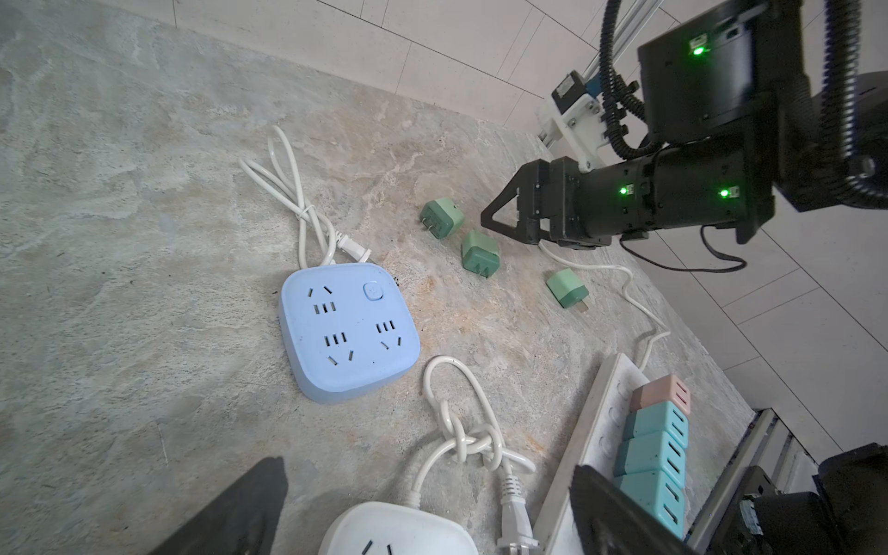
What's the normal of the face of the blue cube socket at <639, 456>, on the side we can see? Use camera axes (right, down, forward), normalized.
[-0.66, -0.73, 0.16]
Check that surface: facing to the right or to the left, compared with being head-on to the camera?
To the left.
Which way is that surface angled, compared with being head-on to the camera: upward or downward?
Upward.
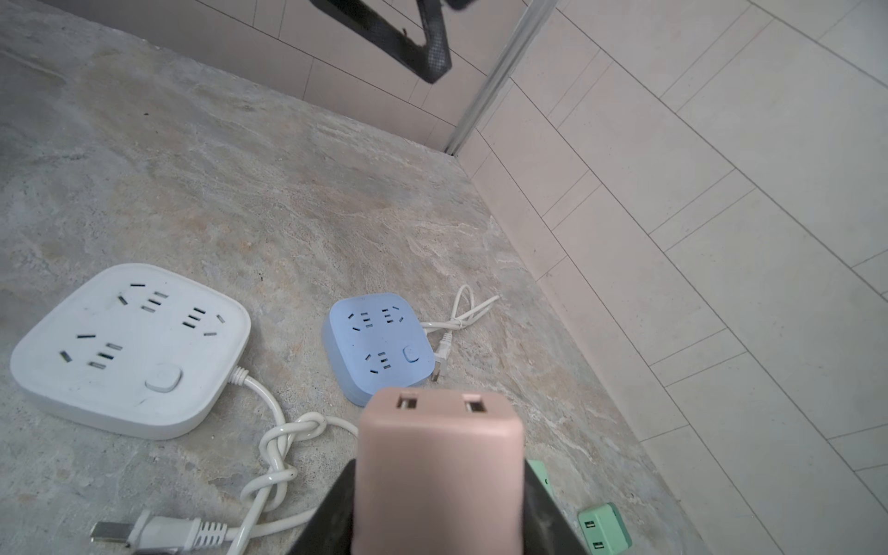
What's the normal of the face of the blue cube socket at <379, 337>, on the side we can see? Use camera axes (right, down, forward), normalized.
[0.54, -0.60, -0.59]
